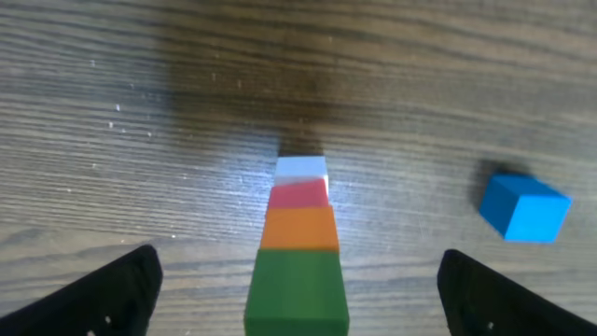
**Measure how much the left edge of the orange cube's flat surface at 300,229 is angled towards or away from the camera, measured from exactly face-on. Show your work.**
Normal (right, down, forward): [-0.03, -0.92, -0.40]
Result: 2 degrees away from the camera

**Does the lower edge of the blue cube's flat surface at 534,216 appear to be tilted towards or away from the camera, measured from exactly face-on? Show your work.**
Normal (right, down, forward): [-0.03, 0.35, -0.94]
Result: Away from the camera

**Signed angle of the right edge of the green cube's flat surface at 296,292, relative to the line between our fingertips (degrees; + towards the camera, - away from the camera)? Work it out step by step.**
Normal (right, down, forward): [-0.01, -0.91, -0.41]
Line between the fingertips: [1.00, 0.02, 0.00]
Result: 1

